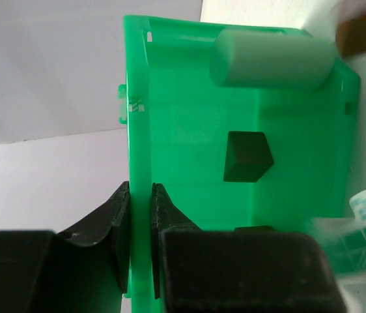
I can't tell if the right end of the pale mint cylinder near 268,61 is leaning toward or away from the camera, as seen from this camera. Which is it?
away from the camera
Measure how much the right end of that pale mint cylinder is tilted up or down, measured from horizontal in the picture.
1 deg down
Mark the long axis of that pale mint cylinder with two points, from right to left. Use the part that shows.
334,62 and 211,60
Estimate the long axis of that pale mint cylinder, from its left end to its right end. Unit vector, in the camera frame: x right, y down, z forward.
[0.99, 0.00, 0.15]
